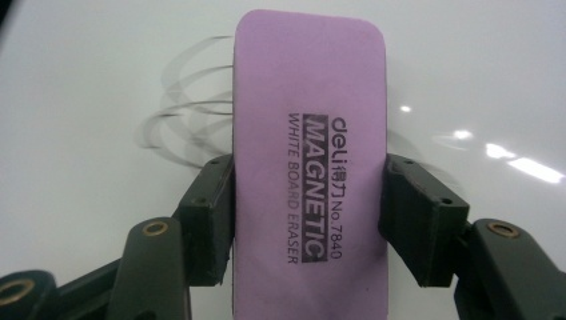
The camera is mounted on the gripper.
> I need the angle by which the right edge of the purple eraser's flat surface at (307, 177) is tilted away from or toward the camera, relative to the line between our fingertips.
away by 8°
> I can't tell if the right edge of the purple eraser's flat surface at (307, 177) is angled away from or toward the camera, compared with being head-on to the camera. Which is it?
away
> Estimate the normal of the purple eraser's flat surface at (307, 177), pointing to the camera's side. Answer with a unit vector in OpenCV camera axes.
(0.14, -0.01, -0.99)
